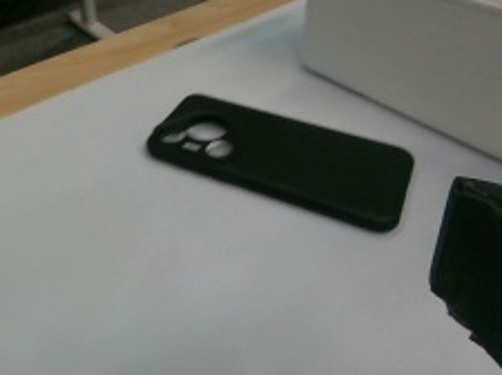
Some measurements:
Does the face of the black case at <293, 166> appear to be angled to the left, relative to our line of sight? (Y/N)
N
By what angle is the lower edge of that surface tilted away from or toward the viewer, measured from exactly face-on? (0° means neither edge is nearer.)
49° toward
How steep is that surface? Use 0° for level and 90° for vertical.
1°
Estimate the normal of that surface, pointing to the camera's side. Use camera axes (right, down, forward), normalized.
x=0.11, y=-0.72, z=-0.69
